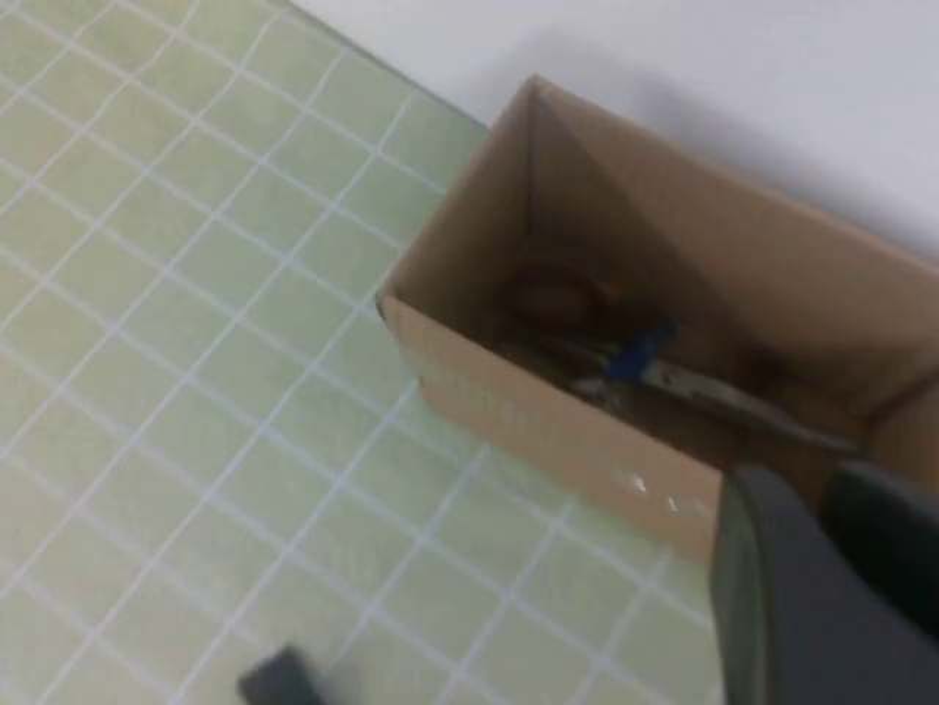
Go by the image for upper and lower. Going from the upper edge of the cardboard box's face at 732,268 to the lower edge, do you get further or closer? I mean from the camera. Further.
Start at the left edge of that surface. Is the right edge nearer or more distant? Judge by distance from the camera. Nearer.
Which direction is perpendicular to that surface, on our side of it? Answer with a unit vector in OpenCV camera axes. [-0.53, 0.78, -0.32]
